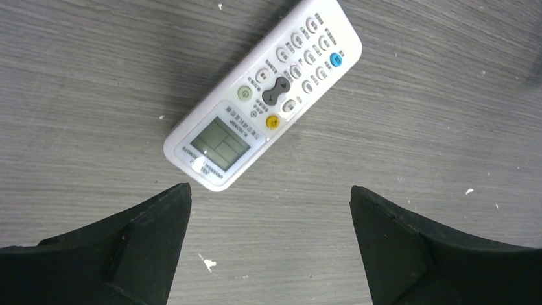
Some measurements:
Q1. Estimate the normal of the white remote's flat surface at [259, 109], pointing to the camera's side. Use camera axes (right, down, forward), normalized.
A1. x=0.29, y=0.38, z=-0.88

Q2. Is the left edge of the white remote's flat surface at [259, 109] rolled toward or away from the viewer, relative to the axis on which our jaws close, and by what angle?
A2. Toward the viewer by 17°

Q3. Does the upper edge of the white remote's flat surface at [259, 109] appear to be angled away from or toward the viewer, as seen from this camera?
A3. Toward the viewer

